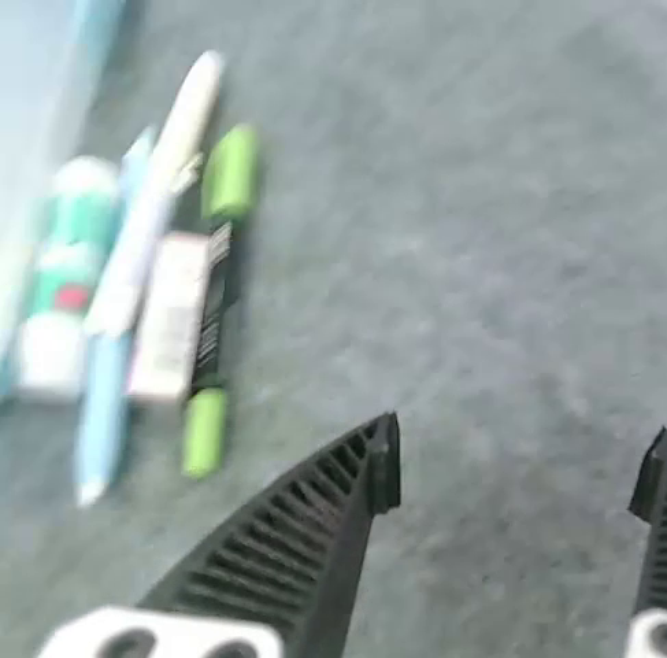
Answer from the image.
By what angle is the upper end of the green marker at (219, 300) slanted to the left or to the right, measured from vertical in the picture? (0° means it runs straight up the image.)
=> 6° right.
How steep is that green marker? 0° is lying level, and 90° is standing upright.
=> 0°.
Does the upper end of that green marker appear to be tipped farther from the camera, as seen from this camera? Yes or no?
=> Yes.
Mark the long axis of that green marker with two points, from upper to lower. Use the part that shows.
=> (236, 124) and (201, 476)
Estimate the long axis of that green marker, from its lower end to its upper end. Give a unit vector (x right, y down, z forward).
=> x=0.01, y=-0.91, z=0.42
